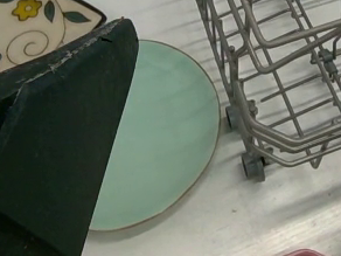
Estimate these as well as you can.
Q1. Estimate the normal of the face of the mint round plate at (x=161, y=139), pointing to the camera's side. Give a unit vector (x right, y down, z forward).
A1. (-0.19, -0.42, -0.89)

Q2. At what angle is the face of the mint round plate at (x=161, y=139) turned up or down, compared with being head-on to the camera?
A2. 24 deg up

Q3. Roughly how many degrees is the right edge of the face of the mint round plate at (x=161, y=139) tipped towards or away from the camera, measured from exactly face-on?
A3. 13 deg towards

